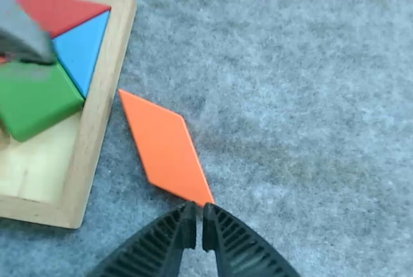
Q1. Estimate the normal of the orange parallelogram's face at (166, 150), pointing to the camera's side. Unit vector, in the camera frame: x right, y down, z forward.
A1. [0.06, -0.18, -0.98]

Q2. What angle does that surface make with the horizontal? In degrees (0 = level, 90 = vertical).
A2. 4 degrees

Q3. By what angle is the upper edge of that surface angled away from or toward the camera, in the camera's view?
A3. Away from the camera by 8 degrees

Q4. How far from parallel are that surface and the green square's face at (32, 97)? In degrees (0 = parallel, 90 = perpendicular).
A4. 4 degrees

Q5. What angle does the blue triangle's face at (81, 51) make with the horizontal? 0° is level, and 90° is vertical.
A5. 0 degrees

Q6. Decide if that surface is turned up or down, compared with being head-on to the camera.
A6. Up

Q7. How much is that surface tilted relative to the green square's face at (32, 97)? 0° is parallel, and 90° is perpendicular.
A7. 1 degree

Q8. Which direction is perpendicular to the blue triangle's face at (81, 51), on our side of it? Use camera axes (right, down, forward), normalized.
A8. [0.07, -0.26, -0.96]

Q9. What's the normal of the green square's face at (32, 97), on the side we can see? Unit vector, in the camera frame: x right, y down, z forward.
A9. [0.06, -0.25, -0.97]

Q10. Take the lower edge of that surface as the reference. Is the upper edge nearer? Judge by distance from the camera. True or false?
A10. False

